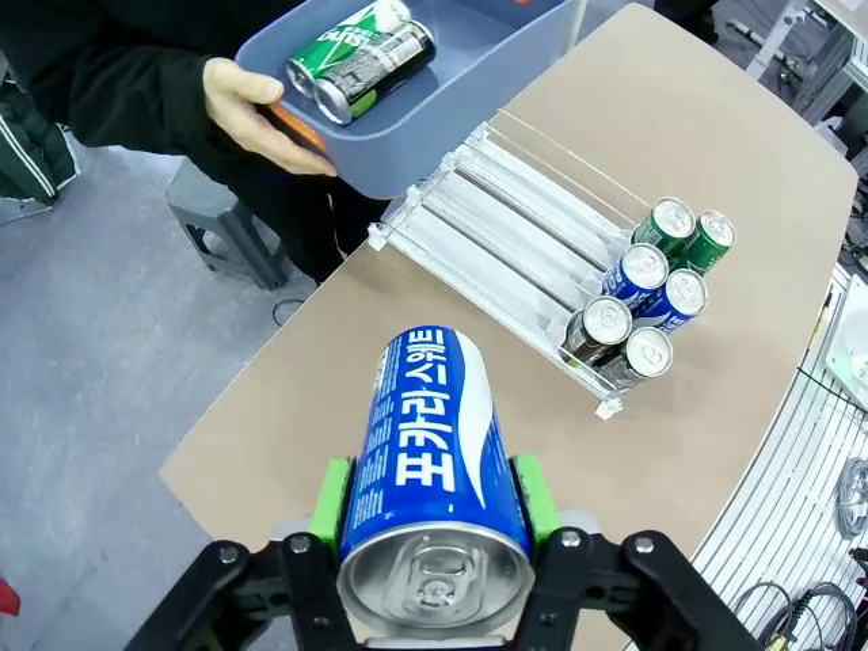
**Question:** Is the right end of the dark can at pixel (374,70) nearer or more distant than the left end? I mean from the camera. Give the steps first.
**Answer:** Ends: right (429,32); left (321,109)
Axis, left to right (right, down, forward): x=0.69, y=-0.70, z=0.17
Result: More distant

